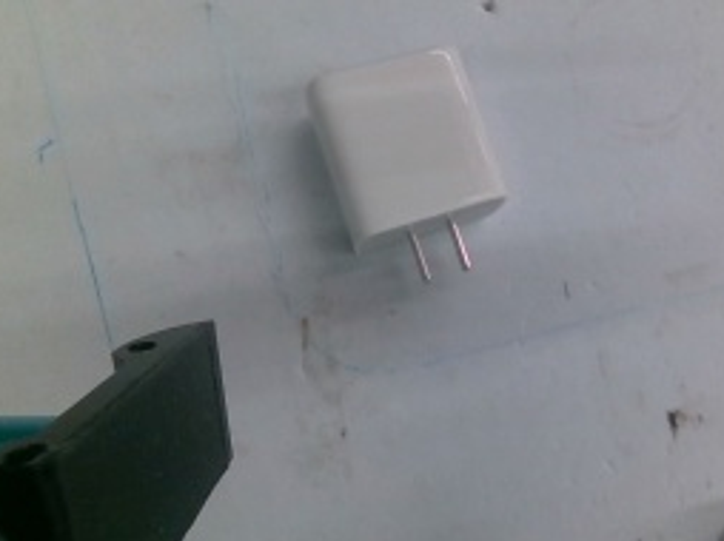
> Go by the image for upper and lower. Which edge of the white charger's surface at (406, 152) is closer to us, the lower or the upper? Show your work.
Normal (right, down, forward): (0.00, -0.13, -0.99)
Result: lower
